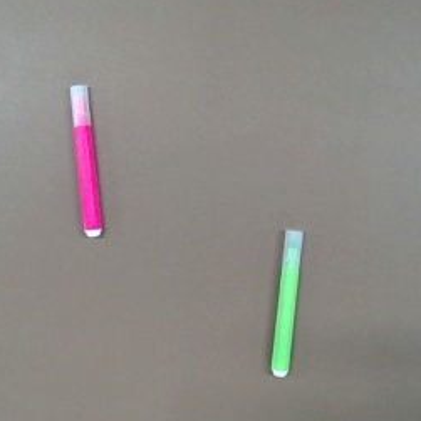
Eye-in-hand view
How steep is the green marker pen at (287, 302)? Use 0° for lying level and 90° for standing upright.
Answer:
2 deg
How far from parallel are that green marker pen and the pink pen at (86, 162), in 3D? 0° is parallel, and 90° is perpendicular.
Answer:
11 deg
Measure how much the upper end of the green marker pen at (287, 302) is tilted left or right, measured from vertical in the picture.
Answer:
right by 6 deg
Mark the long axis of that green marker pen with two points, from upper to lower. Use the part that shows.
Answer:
(294, 229) and (279, 377)
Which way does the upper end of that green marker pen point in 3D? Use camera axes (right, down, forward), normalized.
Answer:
[0.09, -1.00, -0.03]
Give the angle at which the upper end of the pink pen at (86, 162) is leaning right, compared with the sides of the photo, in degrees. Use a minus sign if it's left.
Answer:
-6
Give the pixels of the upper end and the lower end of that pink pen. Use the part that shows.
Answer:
(78, 85) and (94, 237)
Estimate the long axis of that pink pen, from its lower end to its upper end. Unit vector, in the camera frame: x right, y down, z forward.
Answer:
[-0.10, -0.99, -0.04]
